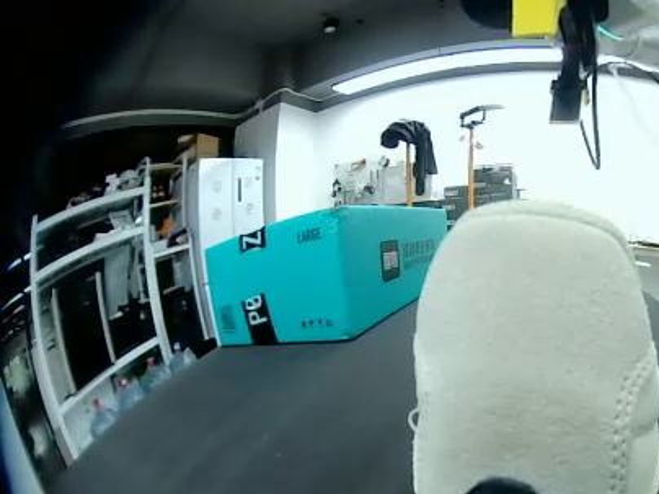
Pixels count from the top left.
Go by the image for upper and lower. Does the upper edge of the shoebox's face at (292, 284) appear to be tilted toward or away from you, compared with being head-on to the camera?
toward me
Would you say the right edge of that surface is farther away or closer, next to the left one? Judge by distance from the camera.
closer
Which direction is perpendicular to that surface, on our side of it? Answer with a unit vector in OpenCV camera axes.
[-0.57, 0.11, -0.82]
